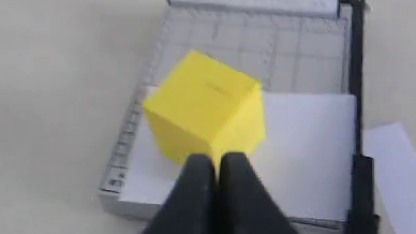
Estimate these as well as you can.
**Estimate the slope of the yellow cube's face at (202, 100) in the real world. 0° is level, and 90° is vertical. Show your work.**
Normal (right, down, forward): [-0.13, -0.55, -0.83]
Up: [-0.14, -0.56, -0.82]
Result: 1 degree

